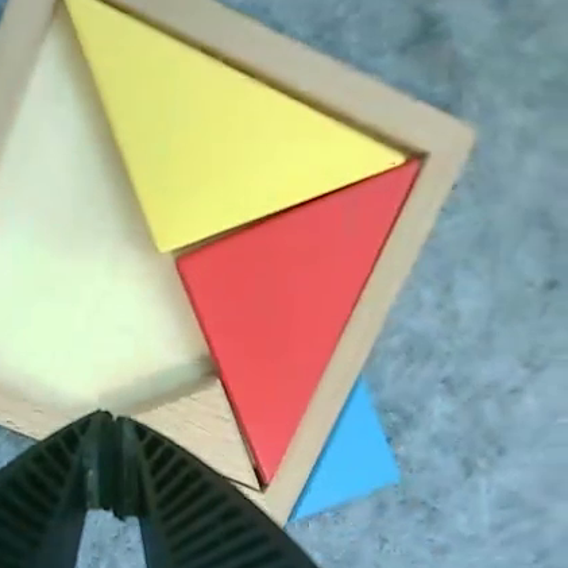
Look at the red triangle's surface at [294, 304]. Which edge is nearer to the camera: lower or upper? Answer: Upper.
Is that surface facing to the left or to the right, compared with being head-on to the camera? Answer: Right.
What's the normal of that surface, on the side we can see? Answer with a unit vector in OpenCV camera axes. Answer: (0.26, 0.14, -0.96)
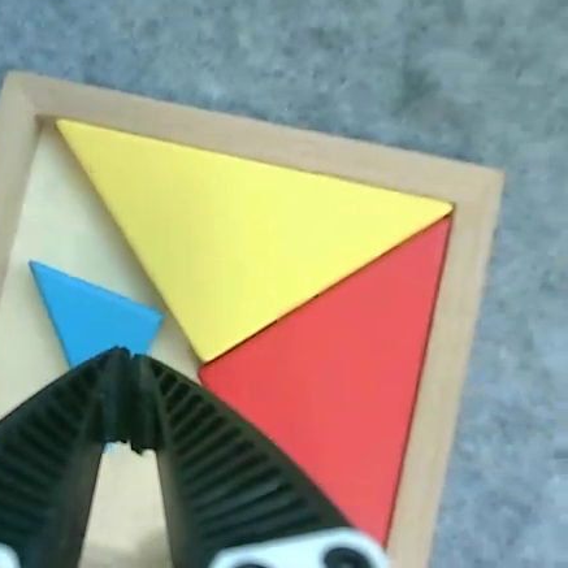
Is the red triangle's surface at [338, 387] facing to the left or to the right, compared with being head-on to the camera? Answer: Right.
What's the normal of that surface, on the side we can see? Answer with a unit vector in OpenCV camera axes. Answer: (0.19, -0.04, -0.98)
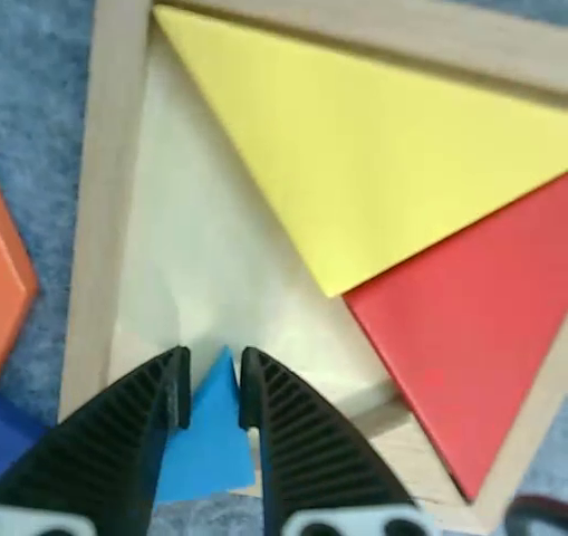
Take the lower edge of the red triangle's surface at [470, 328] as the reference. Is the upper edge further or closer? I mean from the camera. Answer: Closer.
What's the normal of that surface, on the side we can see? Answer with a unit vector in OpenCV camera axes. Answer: (0.11, 0.34, -0.93)
